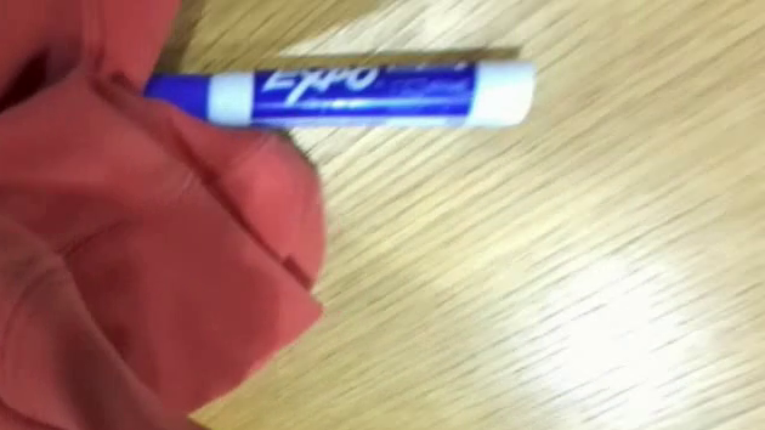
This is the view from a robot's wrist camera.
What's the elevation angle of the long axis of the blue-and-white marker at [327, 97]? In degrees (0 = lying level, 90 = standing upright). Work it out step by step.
Ends: right [533, 94]; left [145, 100]
Axis, left to right (right, down, forward): [0.99, 0.07, 0.13]
Up: [0.15, 0.39, -0.91]
Result: 3 degrees.
